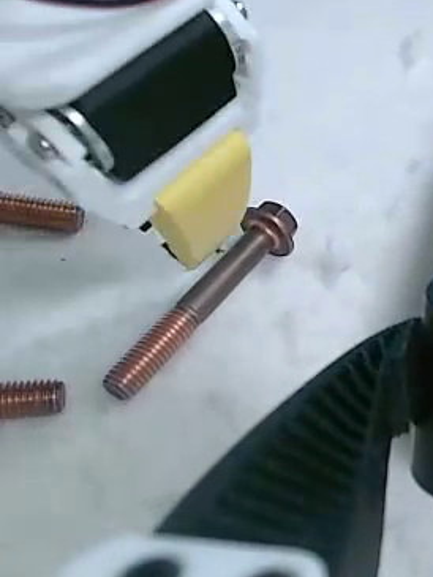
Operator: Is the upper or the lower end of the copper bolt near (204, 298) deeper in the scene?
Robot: upper
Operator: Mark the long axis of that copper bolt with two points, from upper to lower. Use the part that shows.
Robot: (289, 212) and (110, 394)
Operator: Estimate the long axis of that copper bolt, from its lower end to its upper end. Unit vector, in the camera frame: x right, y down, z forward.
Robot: x=0.63, y=-0.68, z=0.37
